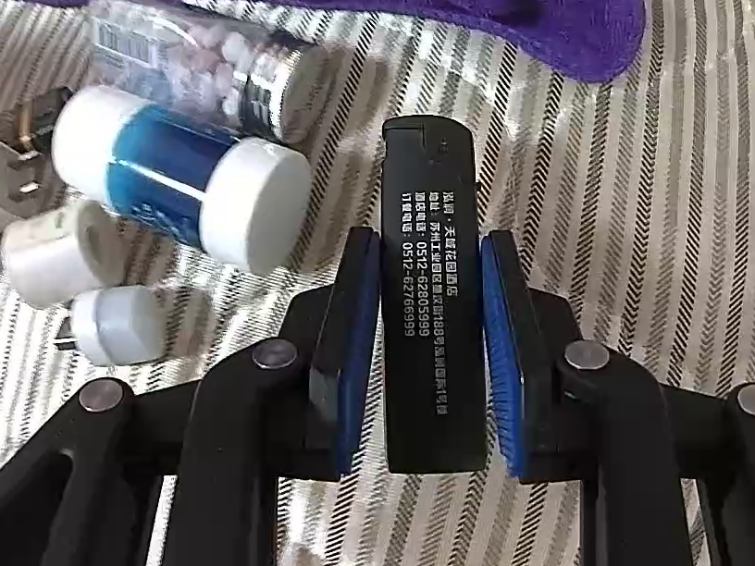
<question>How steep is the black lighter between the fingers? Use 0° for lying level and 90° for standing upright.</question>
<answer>5 degrees</answer>
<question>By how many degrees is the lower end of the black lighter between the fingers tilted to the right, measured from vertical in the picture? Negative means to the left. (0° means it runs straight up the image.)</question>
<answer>1</answer>
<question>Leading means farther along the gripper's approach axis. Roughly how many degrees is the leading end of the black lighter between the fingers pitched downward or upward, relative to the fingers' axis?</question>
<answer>Upward by 44 degrees</answer>
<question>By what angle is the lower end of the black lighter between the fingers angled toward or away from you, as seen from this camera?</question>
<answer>Toward me by 13 degrees</answer>
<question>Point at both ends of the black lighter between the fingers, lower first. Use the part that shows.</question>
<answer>x=436, y=474 and x=430, y=115</answer>
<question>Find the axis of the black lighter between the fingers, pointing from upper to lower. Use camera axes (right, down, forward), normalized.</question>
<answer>[-0.02, 0.97, -0.22]</answer>
